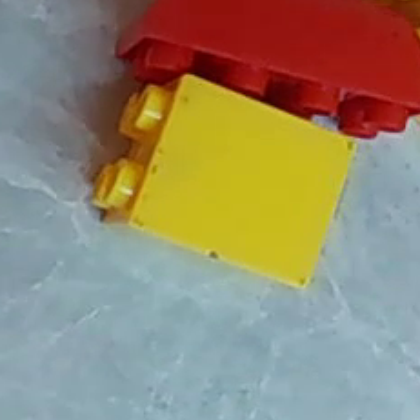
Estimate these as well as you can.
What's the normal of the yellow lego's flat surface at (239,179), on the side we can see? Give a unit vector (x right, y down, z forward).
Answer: (0.24, 0.01, -0.97)
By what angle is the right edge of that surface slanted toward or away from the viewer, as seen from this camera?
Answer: 15° away
